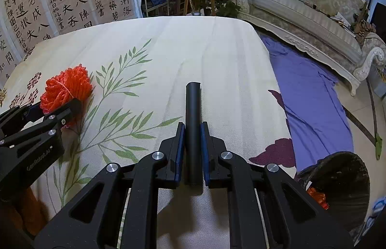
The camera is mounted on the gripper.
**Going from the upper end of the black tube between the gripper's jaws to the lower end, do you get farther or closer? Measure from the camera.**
closer

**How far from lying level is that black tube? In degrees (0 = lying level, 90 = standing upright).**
2 degrees

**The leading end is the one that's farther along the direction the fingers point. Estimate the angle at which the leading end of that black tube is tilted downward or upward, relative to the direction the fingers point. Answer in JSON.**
{"direction": "up", "degrees": 38}

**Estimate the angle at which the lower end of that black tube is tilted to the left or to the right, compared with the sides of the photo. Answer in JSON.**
{"direction": "right", "degrees": 2}

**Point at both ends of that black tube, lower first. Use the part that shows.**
(194, 185) and (191, 82)

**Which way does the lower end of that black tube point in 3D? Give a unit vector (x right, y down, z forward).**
[0.02, 0.91, -0.41]

